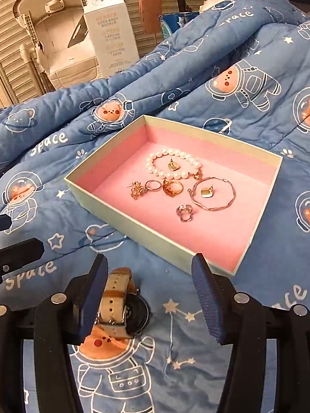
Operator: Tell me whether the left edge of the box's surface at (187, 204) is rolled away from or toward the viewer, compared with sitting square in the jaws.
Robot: away
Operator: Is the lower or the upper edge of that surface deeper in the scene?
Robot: upper
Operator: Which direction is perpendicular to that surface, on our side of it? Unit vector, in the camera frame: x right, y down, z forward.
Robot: x=-0.14, y=-0.58, z=-0.80
